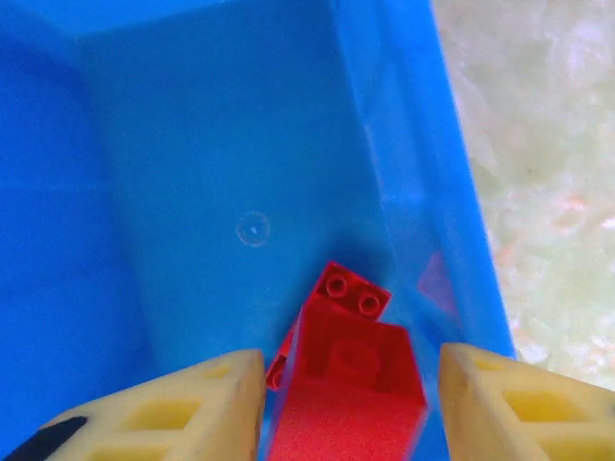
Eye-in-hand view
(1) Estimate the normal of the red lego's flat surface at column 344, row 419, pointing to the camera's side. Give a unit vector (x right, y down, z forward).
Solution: x=-0.11, y=0.30, z=-0.95
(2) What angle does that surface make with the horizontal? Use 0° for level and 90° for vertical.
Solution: 13°.
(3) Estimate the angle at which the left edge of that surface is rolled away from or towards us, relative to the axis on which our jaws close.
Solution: 1° away from us.
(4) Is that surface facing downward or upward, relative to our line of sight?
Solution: Downward.
